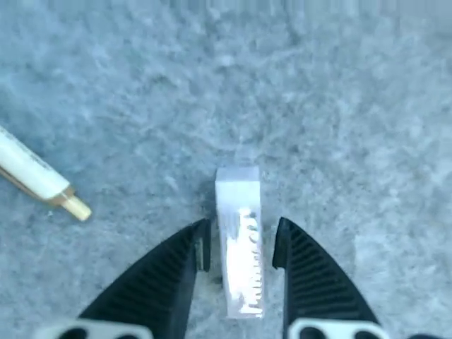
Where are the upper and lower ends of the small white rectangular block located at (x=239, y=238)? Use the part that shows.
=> (x=233, y=167) and (x=246, y=318)
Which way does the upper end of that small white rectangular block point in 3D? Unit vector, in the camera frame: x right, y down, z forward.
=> (-0.09, -0.94, -0.32)
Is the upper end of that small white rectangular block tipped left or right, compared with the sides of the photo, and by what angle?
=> Left by 5 degrees
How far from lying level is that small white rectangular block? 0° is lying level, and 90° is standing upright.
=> 3 degrees
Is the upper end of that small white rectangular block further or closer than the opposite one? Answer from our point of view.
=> Closer
